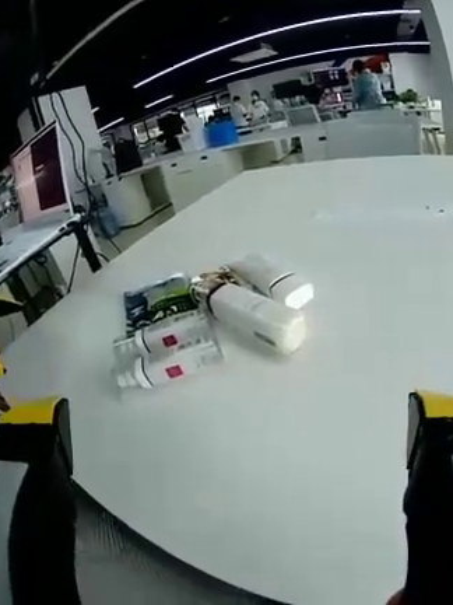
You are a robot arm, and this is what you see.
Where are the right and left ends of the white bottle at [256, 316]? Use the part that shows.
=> [303, 340] and [208, 291]
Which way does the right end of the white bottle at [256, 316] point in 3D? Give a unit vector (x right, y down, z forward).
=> [0.61, 0.33, -0.72]
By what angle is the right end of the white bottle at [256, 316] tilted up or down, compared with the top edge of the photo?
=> 27° down.
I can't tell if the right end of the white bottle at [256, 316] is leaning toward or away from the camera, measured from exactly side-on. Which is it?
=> Toward the camera.
